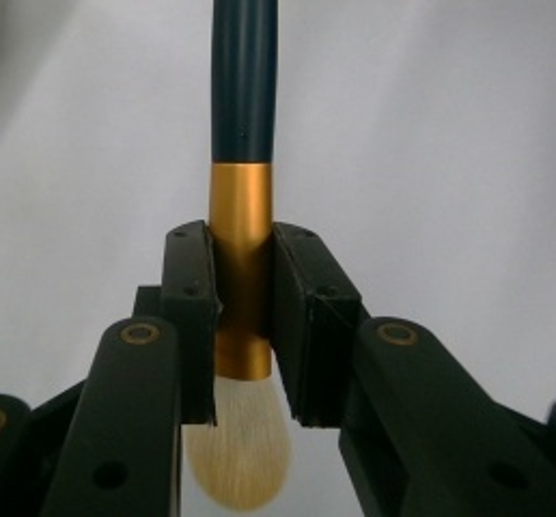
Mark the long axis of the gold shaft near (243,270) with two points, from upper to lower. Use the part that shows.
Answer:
(240,163) and (245,378)
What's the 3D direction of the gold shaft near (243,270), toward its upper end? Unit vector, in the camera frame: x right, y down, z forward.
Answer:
(0.00, -0.97, -0.25)
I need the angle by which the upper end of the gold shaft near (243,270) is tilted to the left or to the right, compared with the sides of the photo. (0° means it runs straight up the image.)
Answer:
left by 1 deg
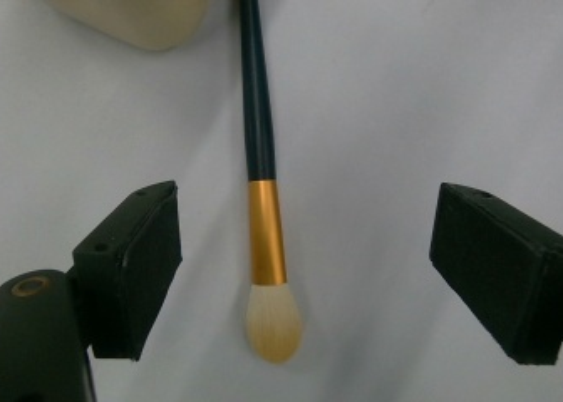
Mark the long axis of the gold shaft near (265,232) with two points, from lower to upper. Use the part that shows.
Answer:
(271,284) and (260,180)
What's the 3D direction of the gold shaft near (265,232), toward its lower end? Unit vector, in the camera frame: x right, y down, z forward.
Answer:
(0.10, 0.99, 0.01)
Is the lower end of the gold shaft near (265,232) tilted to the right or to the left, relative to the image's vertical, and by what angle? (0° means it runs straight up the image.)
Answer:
right by 6 deg
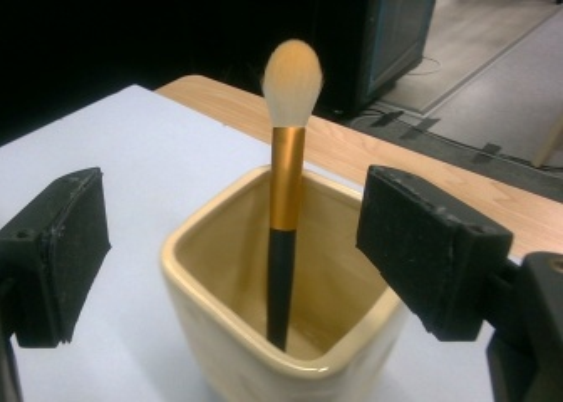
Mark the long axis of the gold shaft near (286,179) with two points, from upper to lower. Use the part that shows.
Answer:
(289,127) and (283,230)
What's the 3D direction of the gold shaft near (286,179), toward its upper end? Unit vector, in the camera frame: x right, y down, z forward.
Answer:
(0.06, -0.99, -0.15)
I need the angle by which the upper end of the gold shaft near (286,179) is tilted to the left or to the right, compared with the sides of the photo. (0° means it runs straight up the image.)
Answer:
right by 3 deg
